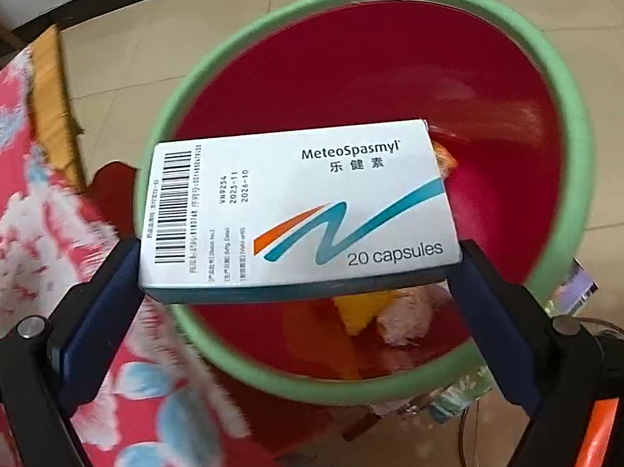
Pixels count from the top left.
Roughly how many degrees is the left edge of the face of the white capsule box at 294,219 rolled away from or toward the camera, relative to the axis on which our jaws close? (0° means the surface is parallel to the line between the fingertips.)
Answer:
3° away from the camera
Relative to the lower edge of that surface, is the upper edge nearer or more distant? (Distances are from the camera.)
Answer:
more distant
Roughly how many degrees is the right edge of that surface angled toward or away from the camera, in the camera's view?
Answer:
4° toward the camera
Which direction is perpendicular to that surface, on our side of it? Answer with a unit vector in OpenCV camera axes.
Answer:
[-0.02, -0.38, -0.93]
